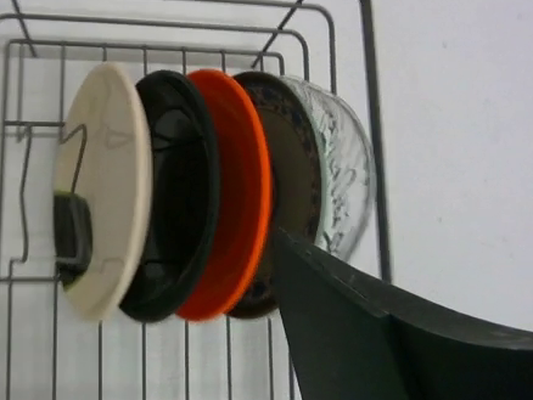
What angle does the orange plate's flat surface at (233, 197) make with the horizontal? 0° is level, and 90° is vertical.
70°
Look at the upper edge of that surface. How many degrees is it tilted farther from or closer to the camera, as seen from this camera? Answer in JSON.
{"direction": "farther", "degrees": 3}
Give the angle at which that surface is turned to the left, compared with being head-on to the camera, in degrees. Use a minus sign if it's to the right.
53
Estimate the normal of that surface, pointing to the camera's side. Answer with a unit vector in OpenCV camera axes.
x=-0.76, y=-0.03, z=-0.65
